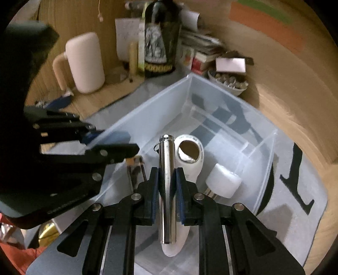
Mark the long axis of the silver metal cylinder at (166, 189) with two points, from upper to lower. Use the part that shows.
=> (165, 134) and (167, 243)
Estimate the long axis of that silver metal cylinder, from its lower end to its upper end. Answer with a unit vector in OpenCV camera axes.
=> x=-0.03, y=-0.94, z=0.35
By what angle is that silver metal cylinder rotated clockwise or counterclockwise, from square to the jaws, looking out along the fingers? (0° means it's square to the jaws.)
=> 1 degree CCW.
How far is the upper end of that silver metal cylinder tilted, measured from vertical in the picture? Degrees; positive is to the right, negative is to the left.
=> -1
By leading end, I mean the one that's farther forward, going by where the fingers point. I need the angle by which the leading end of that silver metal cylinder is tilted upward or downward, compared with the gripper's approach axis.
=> 56 degrees up.
